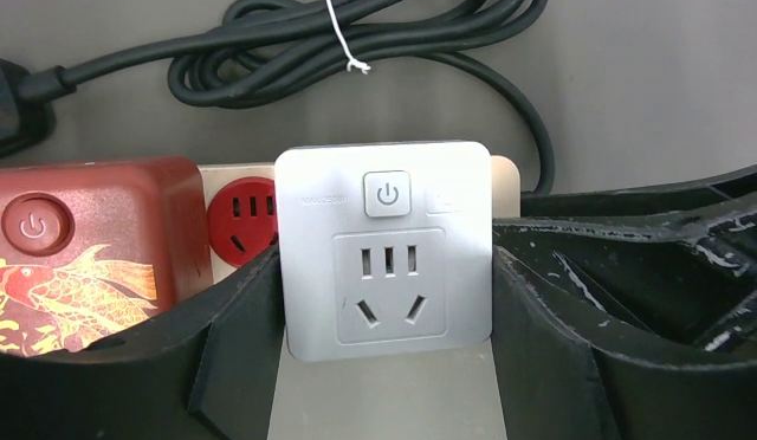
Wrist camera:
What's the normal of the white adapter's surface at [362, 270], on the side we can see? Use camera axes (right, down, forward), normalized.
x=0.08, y=0.08, z=-0.99
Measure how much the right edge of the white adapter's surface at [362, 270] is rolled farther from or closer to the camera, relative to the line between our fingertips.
6 degrees farther
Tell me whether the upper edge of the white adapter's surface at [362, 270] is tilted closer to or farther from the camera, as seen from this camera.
closer
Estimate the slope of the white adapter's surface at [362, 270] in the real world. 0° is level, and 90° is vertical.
6 degrees
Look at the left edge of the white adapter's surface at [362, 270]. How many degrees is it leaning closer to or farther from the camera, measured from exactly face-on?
3 degrees closer
